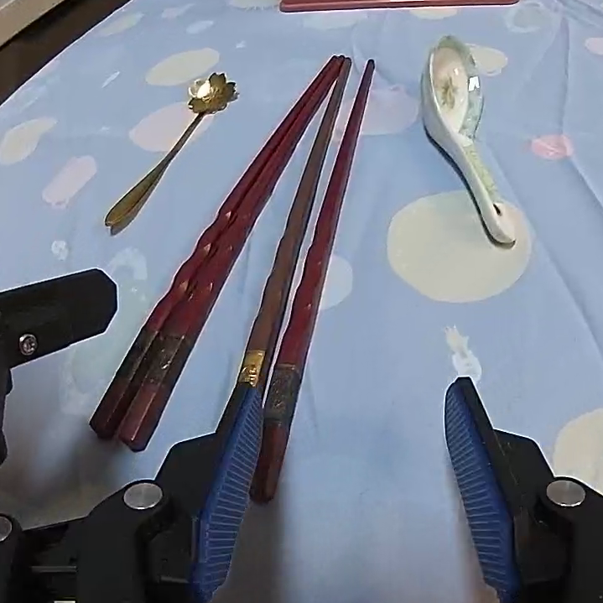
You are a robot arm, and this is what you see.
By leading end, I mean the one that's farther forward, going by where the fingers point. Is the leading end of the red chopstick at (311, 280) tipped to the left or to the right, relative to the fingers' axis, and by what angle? Right by 10°
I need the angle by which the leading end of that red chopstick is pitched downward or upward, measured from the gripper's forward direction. Up by 33°
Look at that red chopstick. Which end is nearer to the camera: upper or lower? Lower
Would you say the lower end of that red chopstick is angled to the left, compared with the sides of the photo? Yes
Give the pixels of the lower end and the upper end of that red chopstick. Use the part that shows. (256, 501) and (372, 60)
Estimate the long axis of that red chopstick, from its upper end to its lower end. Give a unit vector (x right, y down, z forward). (-0.21, 0.77, -0.61)
